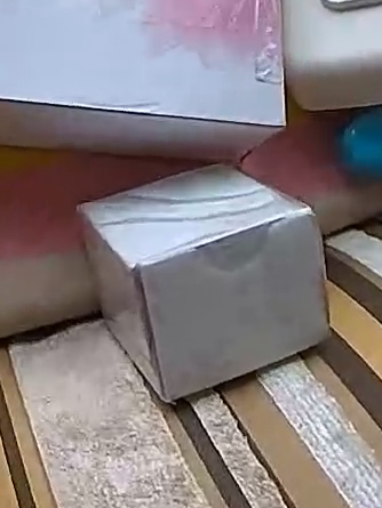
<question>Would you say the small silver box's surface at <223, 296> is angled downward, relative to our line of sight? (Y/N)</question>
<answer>Y</answer>
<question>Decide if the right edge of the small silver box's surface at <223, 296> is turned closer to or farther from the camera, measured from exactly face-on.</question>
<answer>Farther from the camera.</answer>
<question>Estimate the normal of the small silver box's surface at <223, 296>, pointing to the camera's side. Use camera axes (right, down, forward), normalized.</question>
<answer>x=0.37, y=0.35, z=-0.86</answer>
